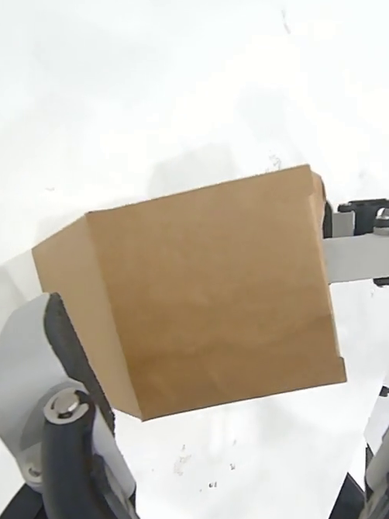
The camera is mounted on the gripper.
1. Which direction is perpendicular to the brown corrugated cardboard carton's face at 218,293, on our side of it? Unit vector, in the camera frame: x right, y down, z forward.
[-0.10, 0.05, -0.99]
